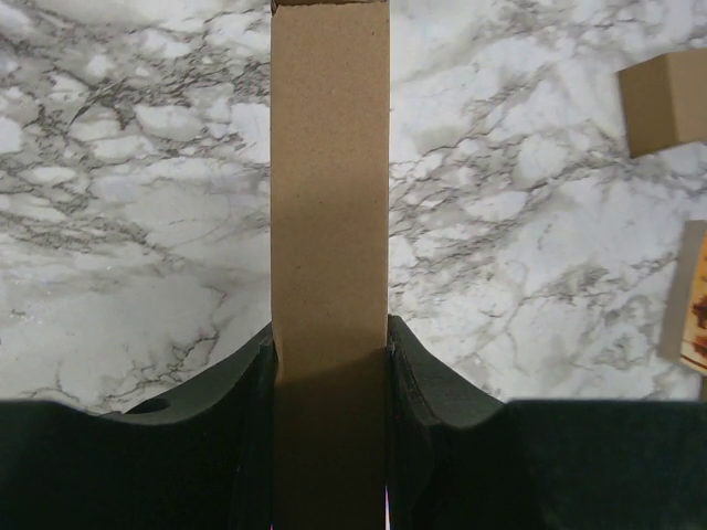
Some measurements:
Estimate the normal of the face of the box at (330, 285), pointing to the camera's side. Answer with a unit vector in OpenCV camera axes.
(-0.04, 0.13, -0.99)
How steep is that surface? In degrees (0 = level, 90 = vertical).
29 deg
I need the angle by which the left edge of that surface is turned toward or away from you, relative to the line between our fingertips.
2 deg away
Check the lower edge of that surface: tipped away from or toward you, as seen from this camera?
Away
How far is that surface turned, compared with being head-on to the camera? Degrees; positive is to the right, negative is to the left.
-6
